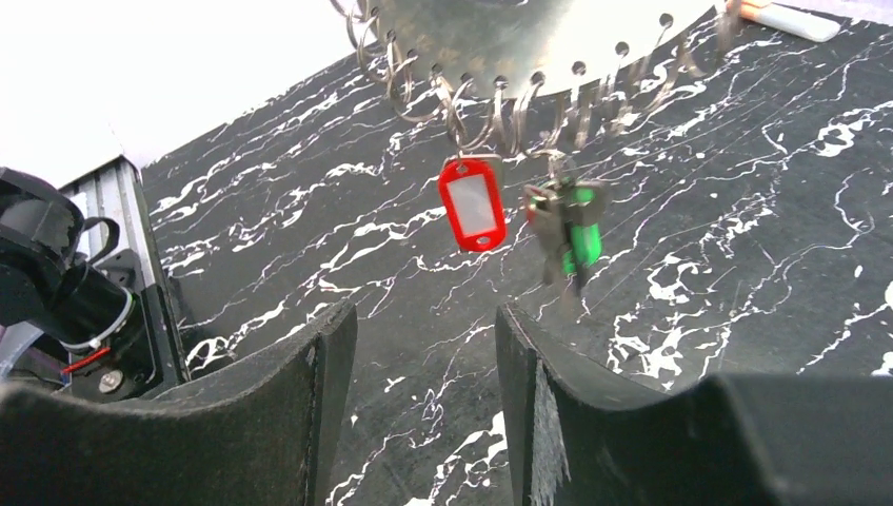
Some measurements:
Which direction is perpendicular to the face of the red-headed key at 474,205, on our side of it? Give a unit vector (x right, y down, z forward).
[-0.04, 0.56, -0.83]

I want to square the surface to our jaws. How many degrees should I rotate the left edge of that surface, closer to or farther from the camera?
turn it 3 degrees closer to the camera

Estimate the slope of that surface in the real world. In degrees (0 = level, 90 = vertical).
75 degrees

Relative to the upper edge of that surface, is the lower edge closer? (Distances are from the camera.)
no

